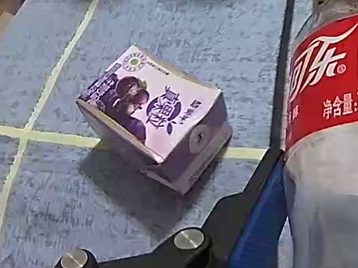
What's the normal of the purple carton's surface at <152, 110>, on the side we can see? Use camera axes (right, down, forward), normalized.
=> [-0.23, -0.58, -0.78]
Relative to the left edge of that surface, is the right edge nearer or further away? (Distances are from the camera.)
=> nearer
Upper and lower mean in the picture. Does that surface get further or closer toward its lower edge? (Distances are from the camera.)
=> closer
